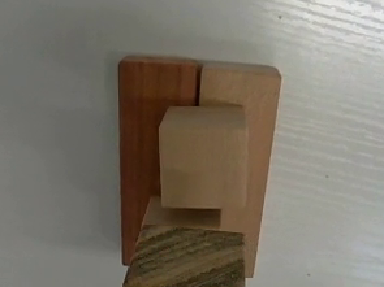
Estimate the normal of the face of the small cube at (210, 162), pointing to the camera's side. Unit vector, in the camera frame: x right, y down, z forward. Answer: (0.02, 0.25, -0.97)
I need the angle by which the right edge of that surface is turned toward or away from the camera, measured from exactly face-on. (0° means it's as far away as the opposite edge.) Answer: Away from the camera by 3 degrees.
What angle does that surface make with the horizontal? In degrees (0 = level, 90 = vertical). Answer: 6 degrees.
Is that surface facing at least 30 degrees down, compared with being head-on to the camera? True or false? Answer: False.
